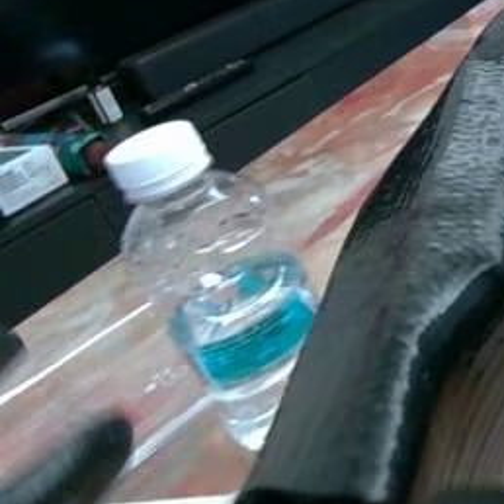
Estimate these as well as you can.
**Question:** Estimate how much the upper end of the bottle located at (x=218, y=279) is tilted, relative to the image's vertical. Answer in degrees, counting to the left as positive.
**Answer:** 23

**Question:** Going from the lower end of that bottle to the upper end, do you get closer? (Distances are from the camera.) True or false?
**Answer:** True.

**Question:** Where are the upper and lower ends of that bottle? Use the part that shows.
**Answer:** (x=152, y=127) and (x=284, y=433)

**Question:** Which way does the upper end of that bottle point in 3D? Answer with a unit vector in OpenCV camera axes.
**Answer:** [-0.37, -0.89, -0.27]

